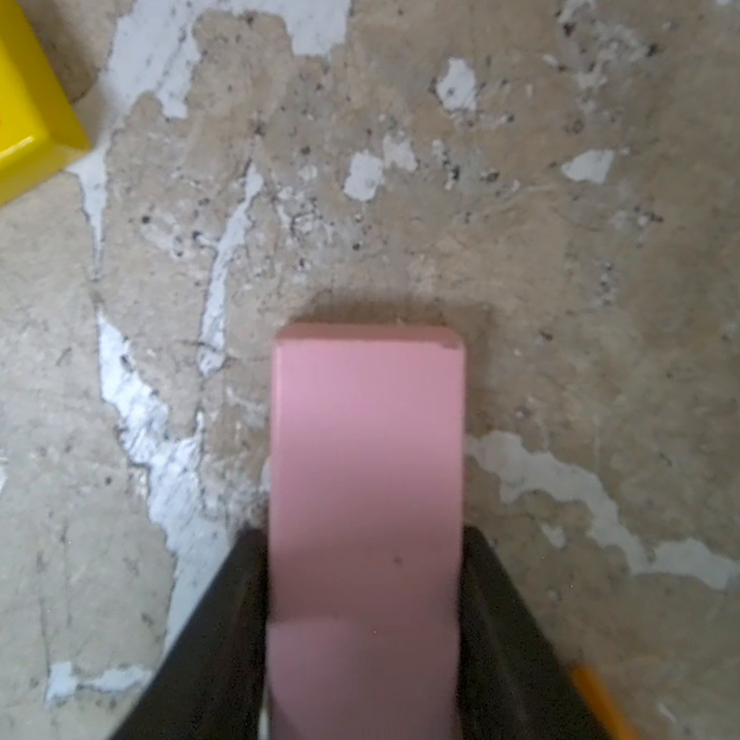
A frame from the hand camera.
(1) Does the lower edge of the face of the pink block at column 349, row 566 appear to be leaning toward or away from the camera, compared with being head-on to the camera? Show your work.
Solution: Normal (right, down, forward): [0.03, 0.18, -0.98]
Result: Away.
